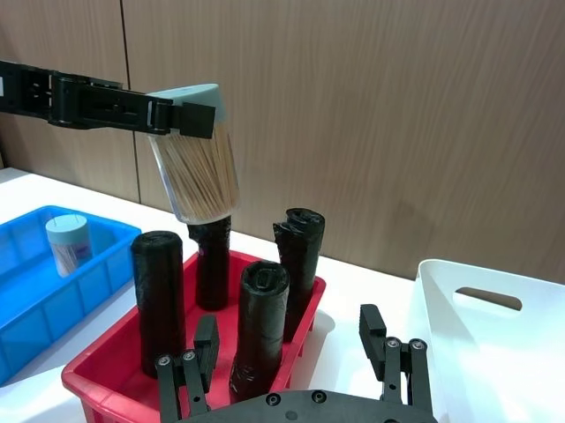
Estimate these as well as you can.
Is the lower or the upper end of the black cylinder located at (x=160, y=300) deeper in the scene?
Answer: the lower end
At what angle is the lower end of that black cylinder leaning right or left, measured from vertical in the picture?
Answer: 4 deg right
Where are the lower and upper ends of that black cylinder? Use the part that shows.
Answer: (x=165, y=375) and (x=155, y=231)
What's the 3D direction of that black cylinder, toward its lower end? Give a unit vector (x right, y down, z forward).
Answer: [-0.10, 0.90, 0.42]
